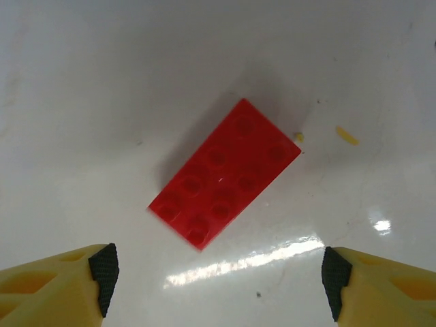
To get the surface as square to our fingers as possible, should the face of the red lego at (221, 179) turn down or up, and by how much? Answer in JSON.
{"turn": "down", "degrees": 13}
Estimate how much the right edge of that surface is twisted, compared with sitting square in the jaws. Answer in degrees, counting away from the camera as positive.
-5
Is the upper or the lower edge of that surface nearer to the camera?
Upper.
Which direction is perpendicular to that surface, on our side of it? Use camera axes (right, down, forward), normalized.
x=-0.10, y=0.24, z=-0.96
